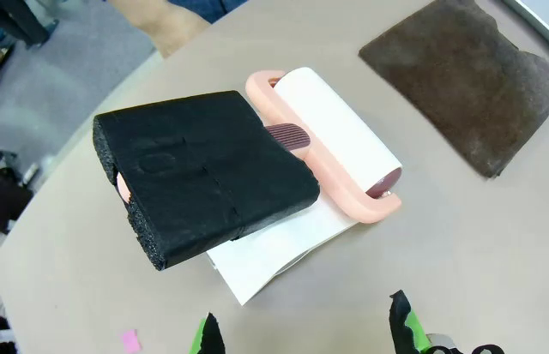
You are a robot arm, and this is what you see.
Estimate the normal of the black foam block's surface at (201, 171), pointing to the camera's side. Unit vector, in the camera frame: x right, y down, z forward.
x=0.39, y=-0.62, z=-0.68
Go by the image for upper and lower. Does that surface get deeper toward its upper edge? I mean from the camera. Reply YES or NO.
YES
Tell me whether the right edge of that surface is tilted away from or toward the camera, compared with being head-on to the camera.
away from the camera
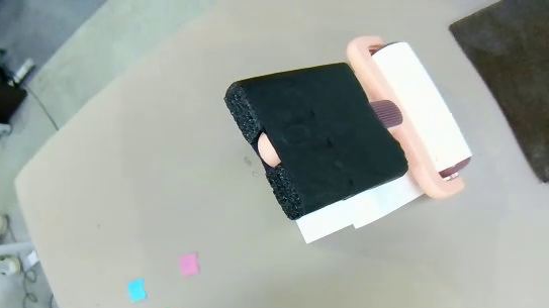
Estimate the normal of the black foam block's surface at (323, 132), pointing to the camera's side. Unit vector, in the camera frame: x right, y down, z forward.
x=0.39, y=-0.44, z=-0.81
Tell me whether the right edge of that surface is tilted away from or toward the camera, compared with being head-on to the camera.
away from the camera
